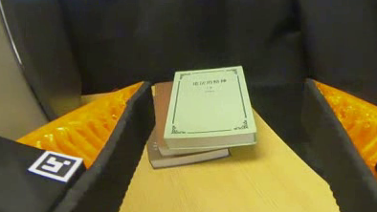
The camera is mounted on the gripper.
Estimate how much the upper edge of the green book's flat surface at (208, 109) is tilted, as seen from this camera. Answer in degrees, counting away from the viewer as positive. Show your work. Normal (right, down, forward): x=-0.27, y=-0.66, z=-0.70
Result: 42
